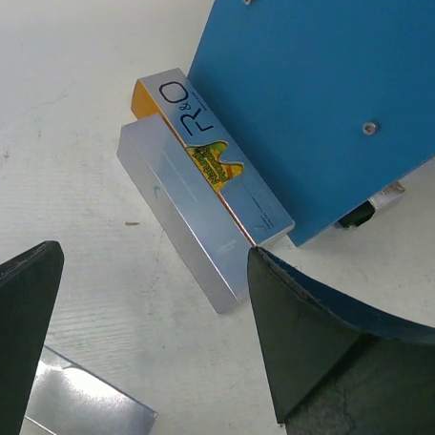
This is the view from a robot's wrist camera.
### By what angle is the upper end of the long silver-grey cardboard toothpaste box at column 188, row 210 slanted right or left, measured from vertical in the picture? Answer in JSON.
{"direction": "left", "degrees": 31}

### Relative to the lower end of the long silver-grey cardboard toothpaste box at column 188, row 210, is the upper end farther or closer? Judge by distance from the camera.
farther

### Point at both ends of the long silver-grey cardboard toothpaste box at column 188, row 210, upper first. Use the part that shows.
column 134, row 120 and column 242, row 301

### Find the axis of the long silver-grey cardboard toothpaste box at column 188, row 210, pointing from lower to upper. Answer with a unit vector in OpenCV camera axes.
(-0.51, -0.84, 0.20)

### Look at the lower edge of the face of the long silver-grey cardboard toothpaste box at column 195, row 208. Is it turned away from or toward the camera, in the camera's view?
toward

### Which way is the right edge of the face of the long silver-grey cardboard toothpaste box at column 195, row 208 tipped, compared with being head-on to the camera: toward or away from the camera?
away

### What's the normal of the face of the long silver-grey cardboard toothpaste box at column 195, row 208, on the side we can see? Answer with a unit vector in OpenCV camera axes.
(0.32, -0.42, -0.85)

